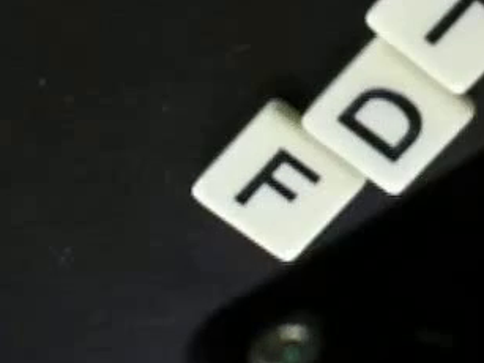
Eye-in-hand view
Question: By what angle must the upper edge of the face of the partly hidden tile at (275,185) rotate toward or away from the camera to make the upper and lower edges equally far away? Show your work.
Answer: Normal (right, down, forward): x=-0.20, y=0.49, z=-0.85
Result: Turn it 30° away from the camera.

